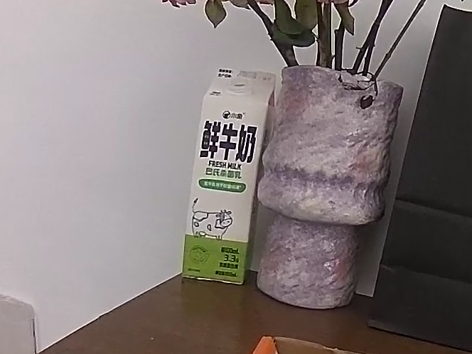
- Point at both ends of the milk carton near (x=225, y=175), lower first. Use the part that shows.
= (x=214, y=282) and (x=242, y=68)
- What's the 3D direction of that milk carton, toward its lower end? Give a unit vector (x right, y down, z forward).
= [-0.12, 0.99, 0.09]
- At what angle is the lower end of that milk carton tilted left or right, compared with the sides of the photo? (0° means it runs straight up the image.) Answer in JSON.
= {"direction": "left", "degrees": 8}
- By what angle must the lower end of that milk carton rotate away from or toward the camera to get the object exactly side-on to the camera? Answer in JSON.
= {"turn": "toward", "degrees": 6}
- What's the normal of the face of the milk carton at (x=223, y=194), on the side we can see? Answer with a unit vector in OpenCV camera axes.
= [-0.18, 0.08, -0.98]
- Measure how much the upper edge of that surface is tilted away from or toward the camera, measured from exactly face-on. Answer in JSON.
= {"direction": "toward", "degrees": 7}
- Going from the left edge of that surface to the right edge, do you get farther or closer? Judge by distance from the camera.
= Closer
